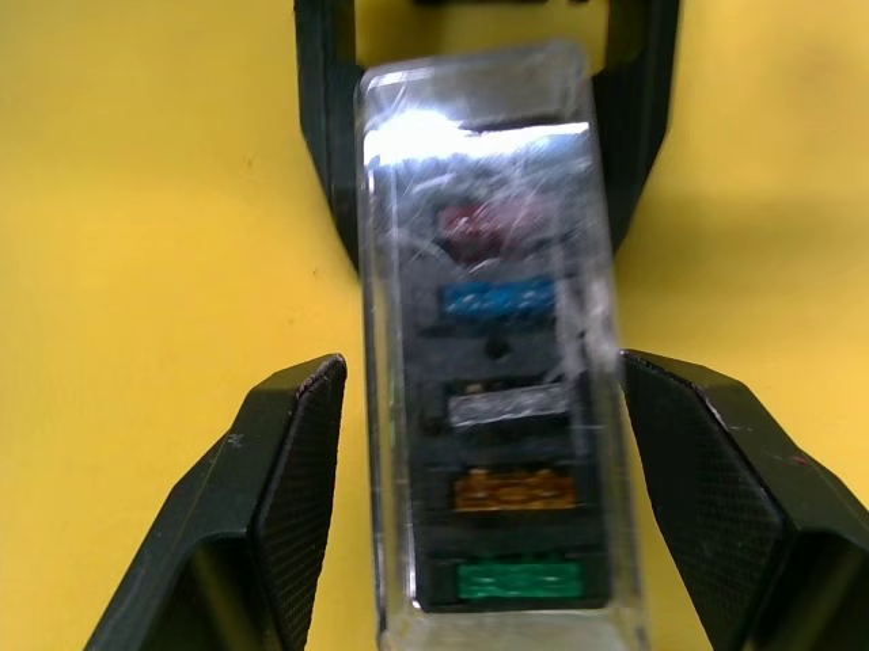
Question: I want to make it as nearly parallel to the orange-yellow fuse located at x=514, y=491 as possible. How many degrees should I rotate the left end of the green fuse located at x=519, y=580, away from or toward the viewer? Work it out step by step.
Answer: Ends: left x=458, y=581; right x=582, y=579
Axis, right to left (right, down, forward): x=-1.00, y=0.04, z=0.08
Other ends: left x=455, y=493; right x=575, y=489
Other axis, right to left: x=-0.99, y=0.06, z=0.11
Result: turn it away from the viewer by 2 deg

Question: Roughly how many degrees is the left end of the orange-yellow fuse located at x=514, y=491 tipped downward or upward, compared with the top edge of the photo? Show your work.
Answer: Ends: left x=455, y=493; right x=575, y=489
Result: downward by 2 deg

